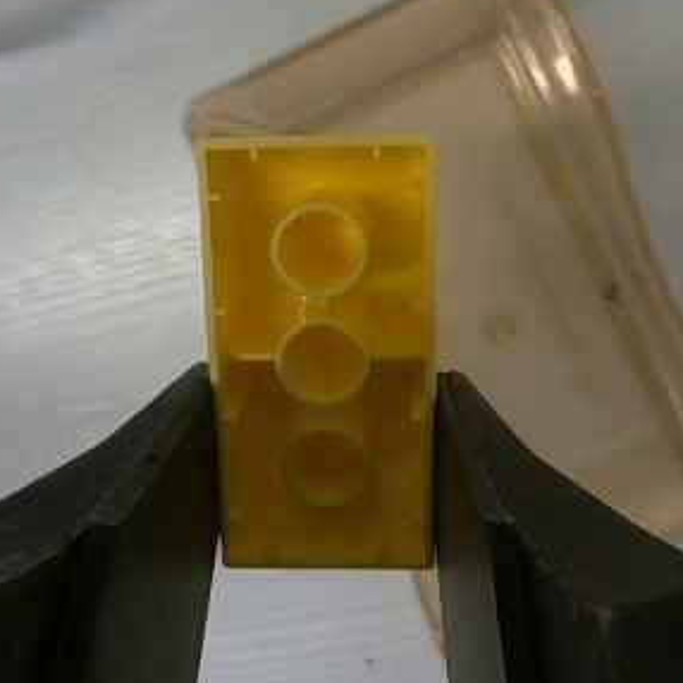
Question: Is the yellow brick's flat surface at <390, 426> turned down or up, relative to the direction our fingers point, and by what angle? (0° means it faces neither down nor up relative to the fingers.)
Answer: up by 42 degrees

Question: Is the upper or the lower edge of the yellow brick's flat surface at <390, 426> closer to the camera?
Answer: upper

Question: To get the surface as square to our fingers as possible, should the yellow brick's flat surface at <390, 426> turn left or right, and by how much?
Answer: turn it left by 4 degrees

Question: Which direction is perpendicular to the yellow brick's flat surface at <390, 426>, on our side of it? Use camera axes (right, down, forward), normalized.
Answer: (0.02, 0.20, -0.98)

